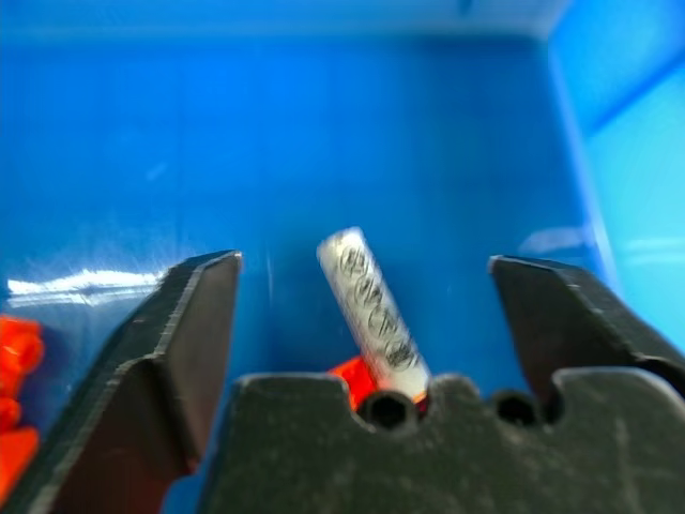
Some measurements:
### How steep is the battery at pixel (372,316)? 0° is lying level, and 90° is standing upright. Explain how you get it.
Ends: upper (333,234); lower (414,403)
Axis, lower to upper (right, down, forward): x=-0.42, y=-0.88, z=0.21
Up: x=0.08, y=-0.28, z=-0.96
Result: 0 degrees.

